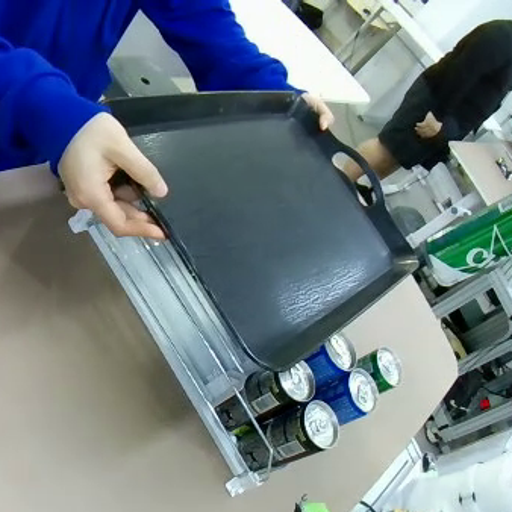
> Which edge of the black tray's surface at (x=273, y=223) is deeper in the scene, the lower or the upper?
the upper edge
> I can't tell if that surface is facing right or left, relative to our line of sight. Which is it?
right
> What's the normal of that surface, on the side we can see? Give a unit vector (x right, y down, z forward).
[0.60, -0.51, -0.62]
